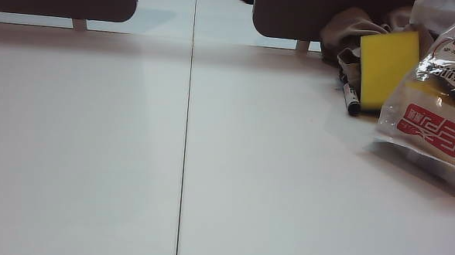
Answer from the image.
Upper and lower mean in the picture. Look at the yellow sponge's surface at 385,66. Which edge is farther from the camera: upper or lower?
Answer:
Upper.
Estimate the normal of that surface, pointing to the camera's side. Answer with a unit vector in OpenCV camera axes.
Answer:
(-0.29, -0.38, -0.88)
